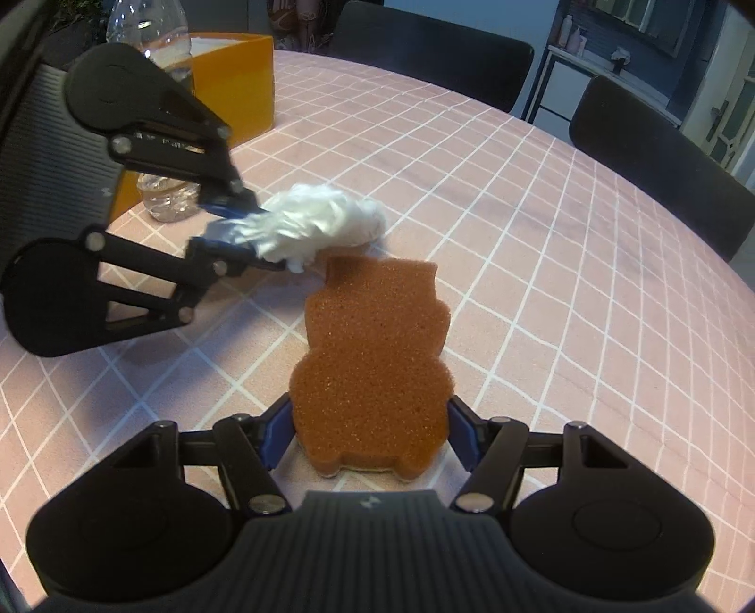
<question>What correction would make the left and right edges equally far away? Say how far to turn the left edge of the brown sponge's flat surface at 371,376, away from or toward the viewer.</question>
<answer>Turn it away from the viewer by 2 deg.</answer>
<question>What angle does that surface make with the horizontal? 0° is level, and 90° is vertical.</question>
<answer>4 deg.</answer>
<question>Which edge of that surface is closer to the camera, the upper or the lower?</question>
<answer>Lower.</answer>
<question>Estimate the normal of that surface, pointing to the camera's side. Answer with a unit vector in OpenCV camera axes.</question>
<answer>x=0.05, y=-0.57, z=-0.82</answer>
